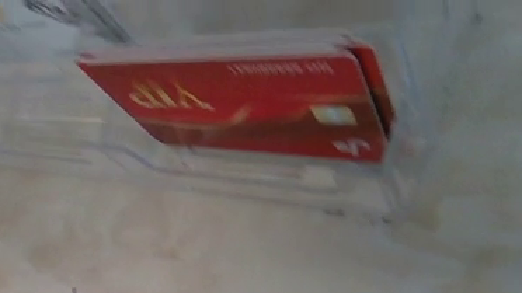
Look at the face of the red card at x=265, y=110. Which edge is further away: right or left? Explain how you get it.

Normal (right, down, forward): x=-0.30, y=0.87, z=-0.38
Result: left

